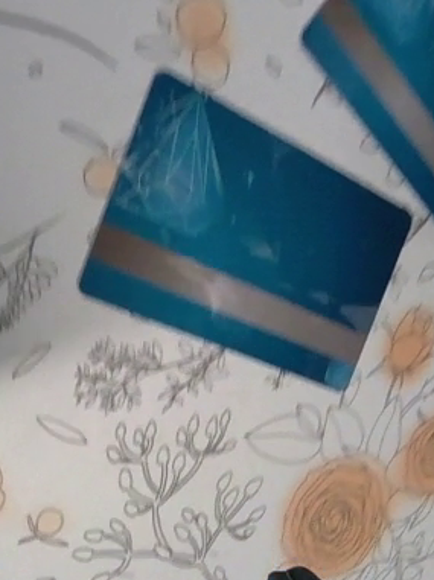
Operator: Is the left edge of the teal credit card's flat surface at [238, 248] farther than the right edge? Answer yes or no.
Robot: No.
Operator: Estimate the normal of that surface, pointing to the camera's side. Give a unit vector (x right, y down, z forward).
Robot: [0.51, 0.11, -0.86]
